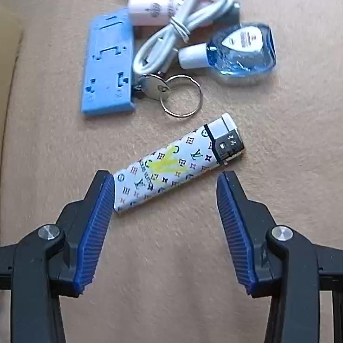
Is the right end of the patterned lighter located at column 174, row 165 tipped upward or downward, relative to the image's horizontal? Upward.
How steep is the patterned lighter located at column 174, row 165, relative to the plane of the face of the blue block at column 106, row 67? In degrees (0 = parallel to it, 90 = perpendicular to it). 2 degrees.
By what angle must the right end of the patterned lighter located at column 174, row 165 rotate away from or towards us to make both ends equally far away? Turn it 13 degrees away from us.
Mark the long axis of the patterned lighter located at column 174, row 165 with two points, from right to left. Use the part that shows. column 238, row 129 and column 108, row 198
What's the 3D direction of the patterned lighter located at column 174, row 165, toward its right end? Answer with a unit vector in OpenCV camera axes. (0.86, -0.45, -0.23)
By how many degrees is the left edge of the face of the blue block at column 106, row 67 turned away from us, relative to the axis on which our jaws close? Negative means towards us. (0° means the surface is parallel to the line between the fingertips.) 22
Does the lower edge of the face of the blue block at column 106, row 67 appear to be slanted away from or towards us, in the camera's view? Towards us.
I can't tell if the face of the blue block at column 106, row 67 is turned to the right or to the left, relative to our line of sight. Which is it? To the left.
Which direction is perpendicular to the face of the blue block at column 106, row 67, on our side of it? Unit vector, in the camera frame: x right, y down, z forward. (-0.35, -0.13, -0.93)
